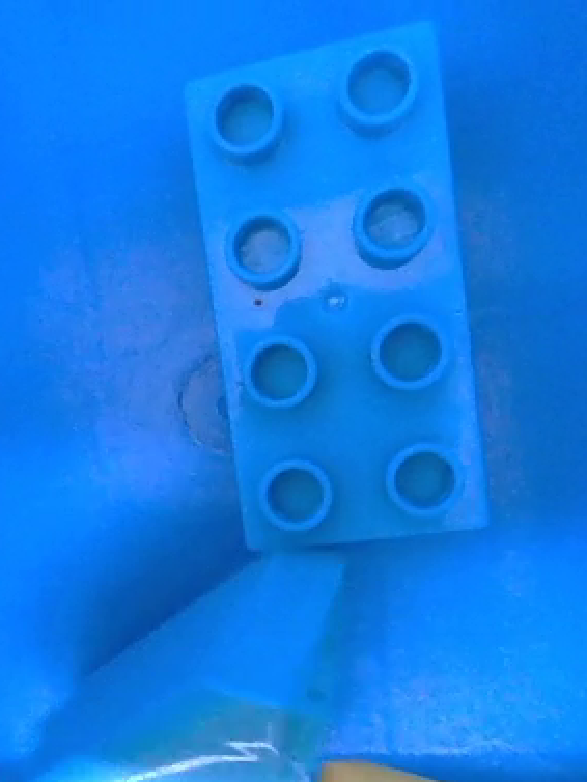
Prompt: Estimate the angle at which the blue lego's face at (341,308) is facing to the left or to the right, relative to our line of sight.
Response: 0°

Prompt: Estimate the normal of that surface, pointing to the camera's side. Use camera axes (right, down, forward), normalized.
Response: x=-0.06, y=0.00, z=-1.00

